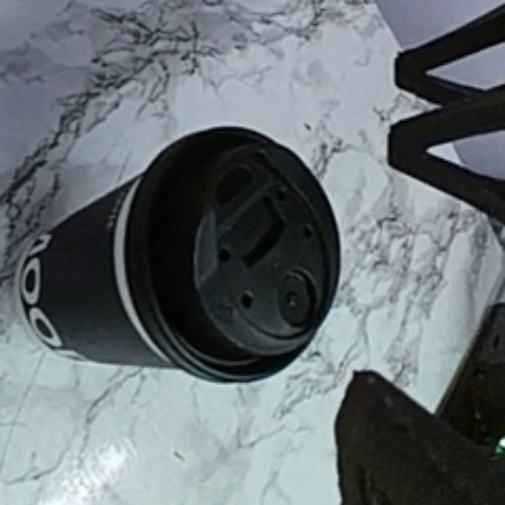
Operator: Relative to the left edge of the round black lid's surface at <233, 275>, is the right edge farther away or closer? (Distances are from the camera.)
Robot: Farther away.
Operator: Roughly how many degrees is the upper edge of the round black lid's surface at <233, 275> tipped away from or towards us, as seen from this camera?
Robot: 6° away.
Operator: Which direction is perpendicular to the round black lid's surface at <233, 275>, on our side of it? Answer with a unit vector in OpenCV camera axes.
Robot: (0.70, -0.10, -0.71)
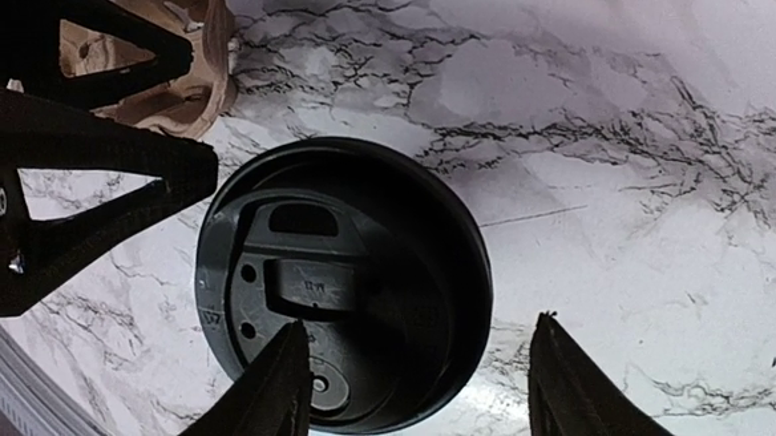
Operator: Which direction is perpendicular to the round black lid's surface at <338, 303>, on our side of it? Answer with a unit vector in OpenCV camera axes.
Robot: (-0.31, 0.18, -0.93)
